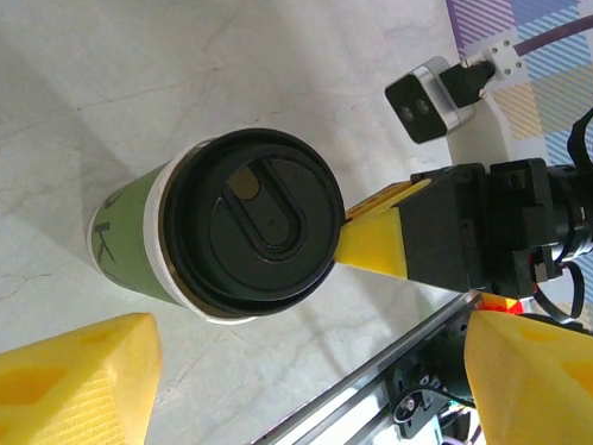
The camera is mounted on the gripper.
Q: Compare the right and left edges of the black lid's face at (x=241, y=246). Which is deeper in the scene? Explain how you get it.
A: Normal (right, down, forward): (0.55, -0.03, -0.83)
Result: Right
